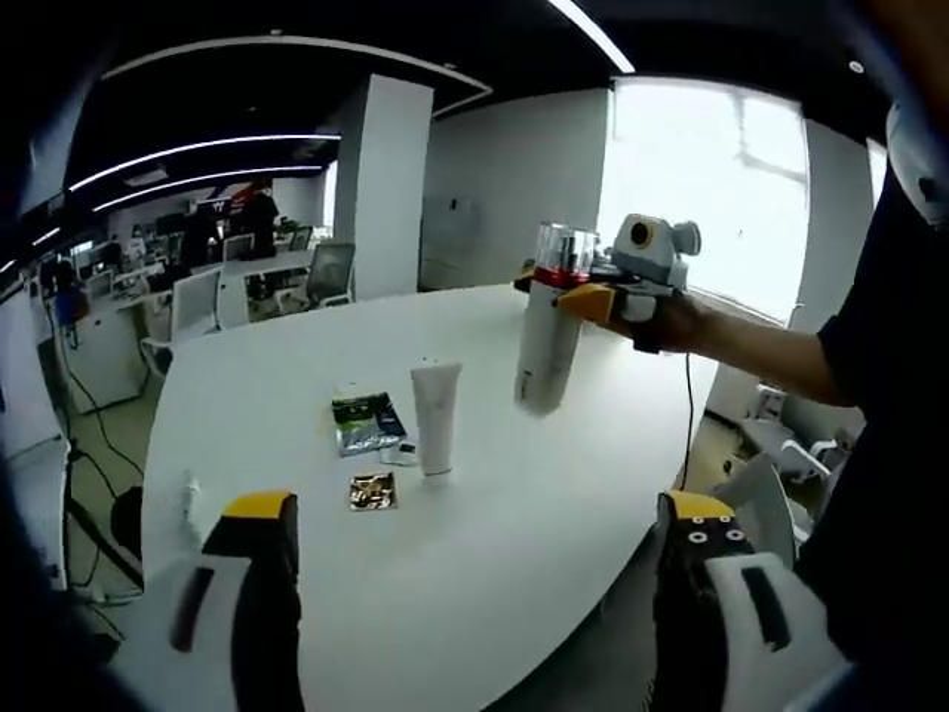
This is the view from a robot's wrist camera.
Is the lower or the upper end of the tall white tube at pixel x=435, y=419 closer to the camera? The upper end.
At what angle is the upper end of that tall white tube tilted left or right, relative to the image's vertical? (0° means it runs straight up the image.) 0 degrees.
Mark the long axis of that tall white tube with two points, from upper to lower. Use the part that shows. x=435, y=363 and x=436, y=475
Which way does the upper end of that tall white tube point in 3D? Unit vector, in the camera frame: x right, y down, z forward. (0.06, -0.92, -0.40)
